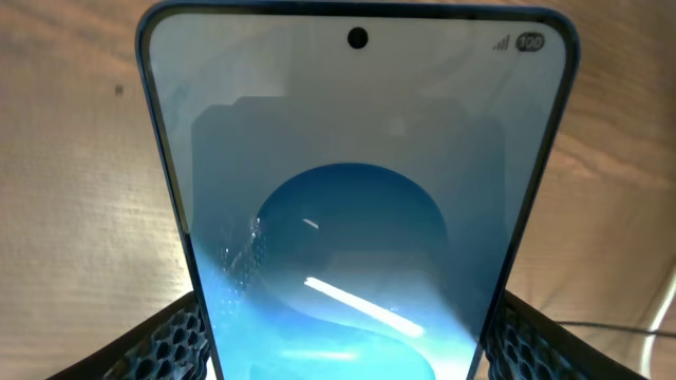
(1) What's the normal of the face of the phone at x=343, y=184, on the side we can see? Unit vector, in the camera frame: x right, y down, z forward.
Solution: (-0.02, 0.40, -0.91)
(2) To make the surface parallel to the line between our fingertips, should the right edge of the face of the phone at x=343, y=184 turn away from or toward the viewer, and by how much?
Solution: 0°.
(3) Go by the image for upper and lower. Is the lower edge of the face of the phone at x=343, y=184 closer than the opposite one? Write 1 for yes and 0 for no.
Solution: 0
